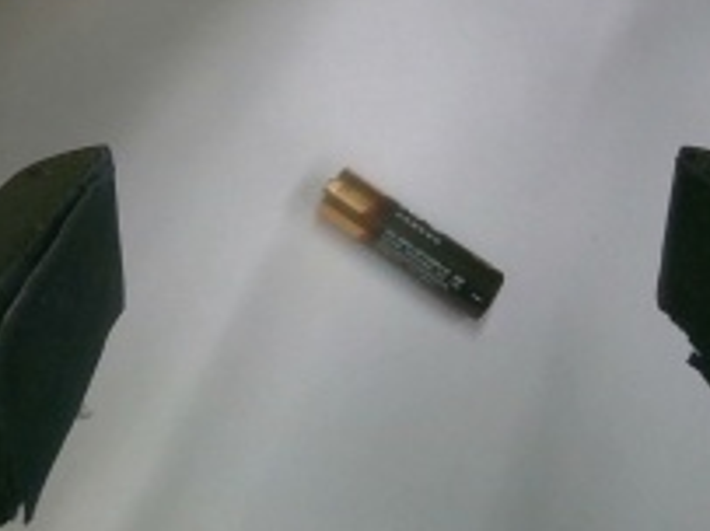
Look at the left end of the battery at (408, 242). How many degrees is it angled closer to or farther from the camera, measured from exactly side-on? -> Closer by 2 degrees
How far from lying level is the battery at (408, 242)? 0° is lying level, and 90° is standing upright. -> 3 degrees
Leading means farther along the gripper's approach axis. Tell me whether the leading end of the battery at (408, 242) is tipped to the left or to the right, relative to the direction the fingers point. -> Left
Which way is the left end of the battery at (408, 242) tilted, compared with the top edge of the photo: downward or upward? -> Up
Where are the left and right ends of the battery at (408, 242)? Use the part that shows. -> (326, 187) and (494, 299)
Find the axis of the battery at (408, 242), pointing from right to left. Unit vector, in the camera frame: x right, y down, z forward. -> x=-0.83, y=-0.55, z=0.00
